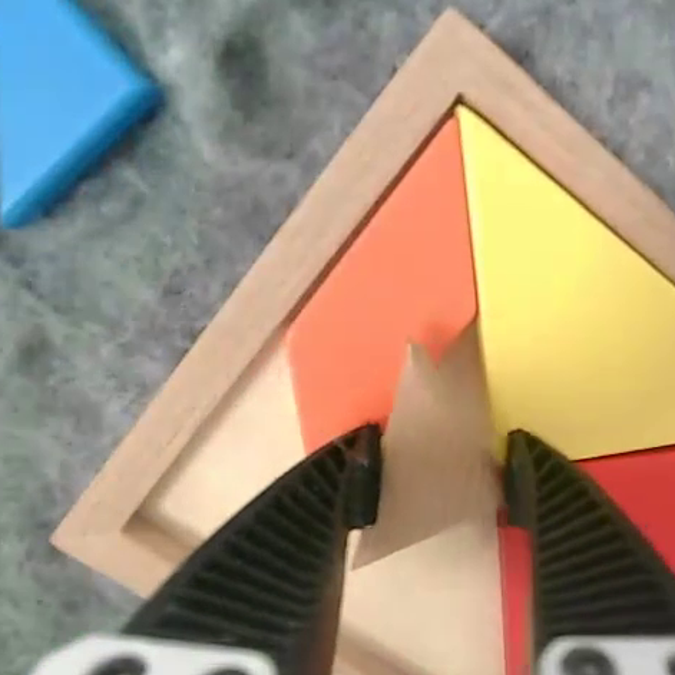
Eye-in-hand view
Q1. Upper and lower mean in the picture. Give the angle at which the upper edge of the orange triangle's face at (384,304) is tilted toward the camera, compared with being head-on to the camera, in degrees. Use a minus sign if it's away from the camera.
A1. 10

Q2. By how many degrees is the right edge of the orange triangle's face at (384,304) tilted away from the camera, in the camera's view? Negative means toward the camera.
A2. 0

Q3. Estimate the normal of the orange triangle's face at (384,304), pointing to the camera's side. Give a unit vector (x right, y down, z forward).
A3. x=-0.06, y=0.23, z=-0.97

